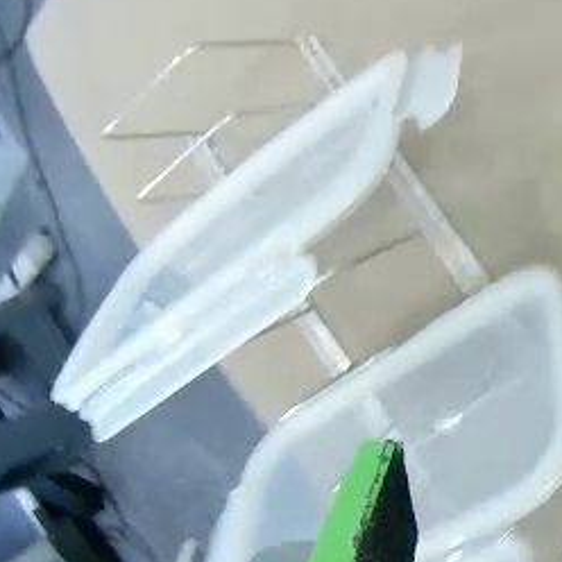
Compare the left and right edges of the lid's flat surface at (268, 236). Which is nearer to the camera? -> The right edge.
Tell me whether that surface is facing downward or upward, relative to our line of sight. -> Upward.
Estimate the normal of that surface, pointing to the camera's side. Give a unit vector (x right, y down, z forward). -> [-0.70, -0.67, -0.26]
